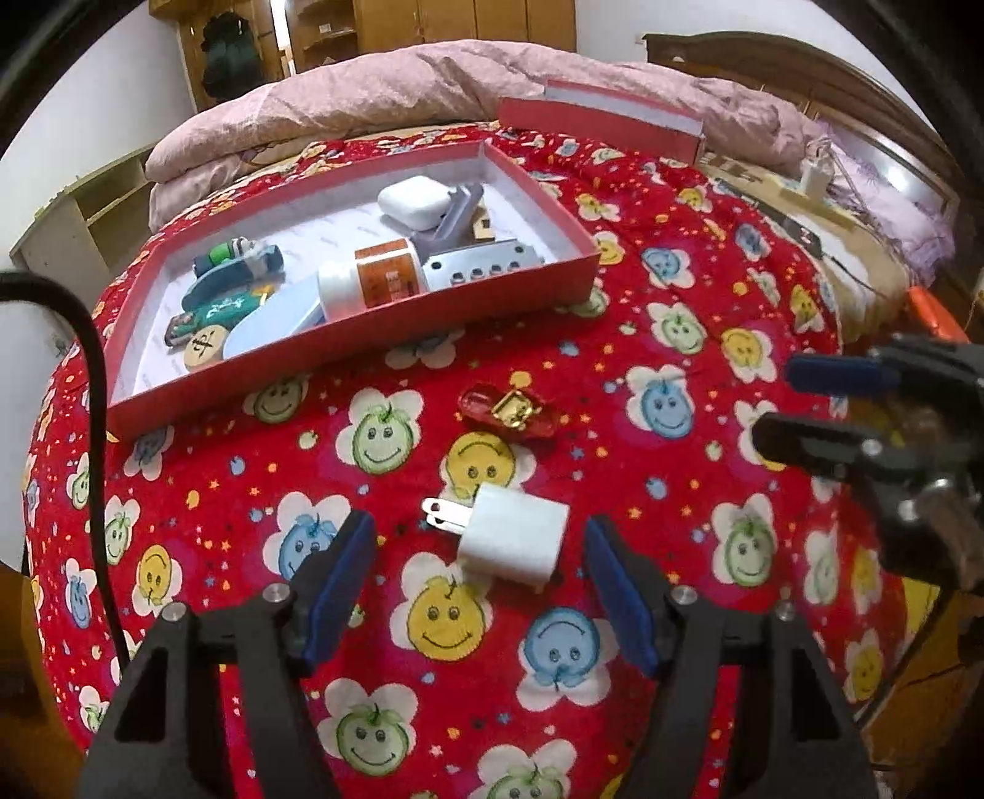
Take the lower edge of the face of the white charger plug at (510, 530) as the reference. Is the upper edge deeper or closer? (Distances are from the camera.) deeper
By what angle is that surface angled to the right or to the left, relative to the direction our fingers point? 4° to the left
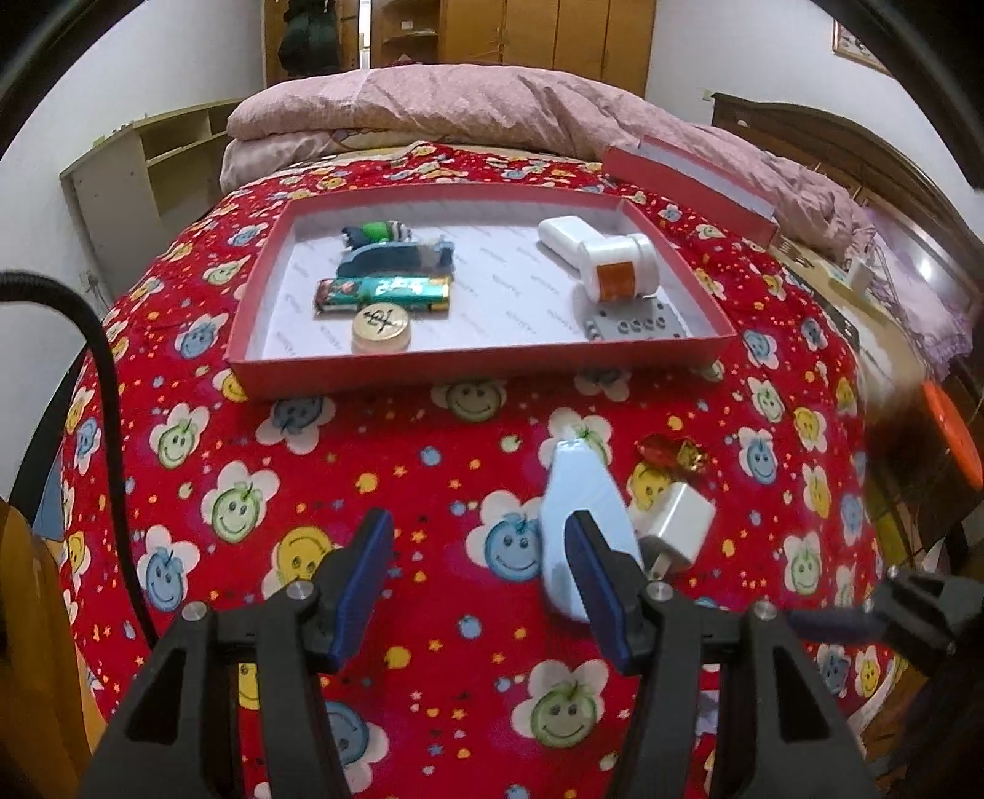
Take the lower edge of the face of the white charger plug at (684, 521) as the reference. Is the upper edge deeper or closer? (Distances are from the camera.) deeper
